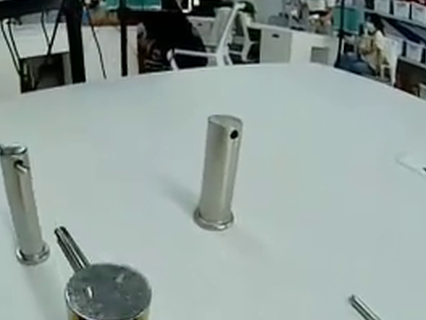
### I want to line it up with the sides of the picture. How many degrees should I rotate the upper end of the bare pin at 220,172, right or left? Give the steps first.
Ends: upper 225,114; lower 212,230
Result: turn it 7° left

